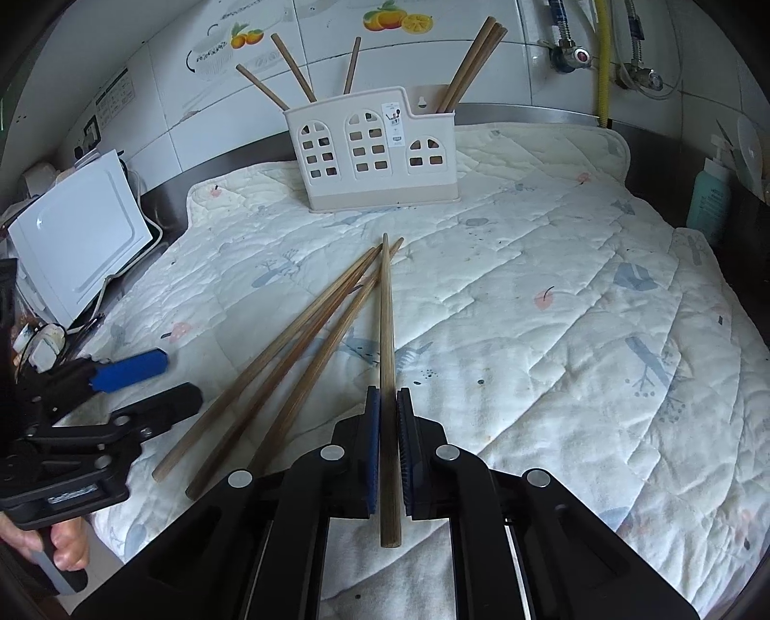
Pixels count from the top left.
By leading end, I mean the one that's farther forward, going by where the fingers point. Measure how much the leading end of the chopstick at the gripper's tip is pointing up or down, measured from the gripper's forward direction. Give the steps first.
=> Ends: upper (384, 233); lower (391, 548)
Axis, lower to upper (right, down, forward): (-0.01, -0.60, 0.80)
Fingers: (-0.01, -0.22, 0.98)
Result: Up by 24 degrees.
